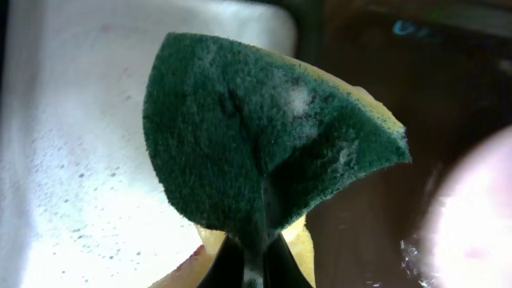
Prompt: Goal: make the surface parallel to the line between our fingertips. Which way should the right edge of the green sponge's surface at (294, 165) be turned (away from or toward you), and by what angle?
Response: Turn it 2 deg away from me

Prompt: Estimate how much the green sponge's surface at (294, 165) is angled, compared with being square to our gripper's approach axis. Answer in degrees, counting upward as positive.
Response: 28

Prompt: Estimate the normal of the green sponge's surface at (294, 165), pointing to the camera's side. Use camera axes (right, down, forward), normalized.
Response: (-0.04, -0.03, -1.00)

